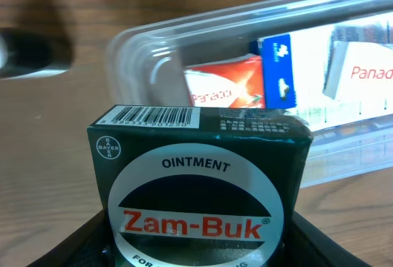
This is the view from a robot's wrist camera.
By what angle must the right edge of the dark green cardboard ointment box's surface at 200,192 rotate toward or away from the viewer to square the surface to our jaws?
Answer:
turn it 5 degrees away from the viewer
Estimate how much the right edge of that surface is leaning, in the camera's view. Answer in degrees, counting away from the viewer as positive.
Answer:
-3
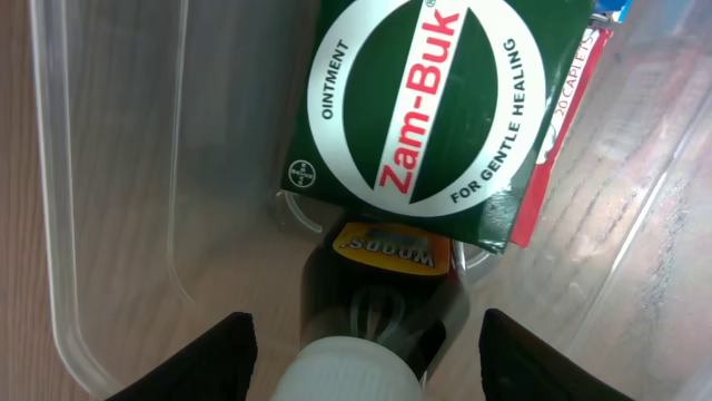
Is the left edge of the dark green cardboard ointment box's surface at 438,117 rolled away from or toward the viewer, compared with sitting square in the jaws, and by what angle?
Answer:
11 degrees away from the viewer
